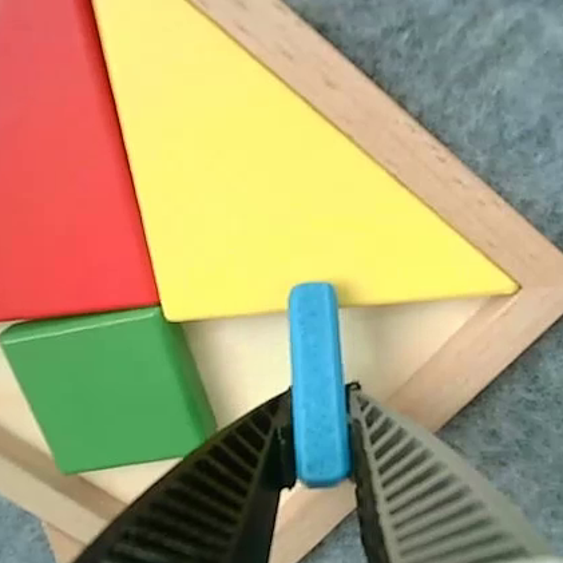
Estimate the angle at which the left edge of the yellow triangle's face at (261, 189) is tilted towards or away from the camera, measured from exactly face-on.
8 deg away
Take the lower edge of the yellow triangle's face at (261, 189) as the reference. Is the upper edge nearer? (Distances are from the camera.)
Yes
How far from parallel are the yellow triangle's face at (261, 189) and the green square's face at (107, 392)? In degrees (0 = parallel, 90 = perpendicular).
3 deg
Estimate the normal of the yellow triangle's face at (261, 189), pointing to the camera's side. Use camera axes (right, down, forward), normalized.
(-0.10, 0.31, -0.94)
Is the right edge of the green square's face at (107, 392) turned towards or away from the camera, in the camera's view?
Towards
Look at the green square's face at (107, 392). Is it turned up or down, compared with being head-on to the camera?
Down
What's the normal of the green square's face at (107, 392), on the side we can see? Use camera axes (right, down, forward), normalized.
(-0.12, 0.35, -0.93)
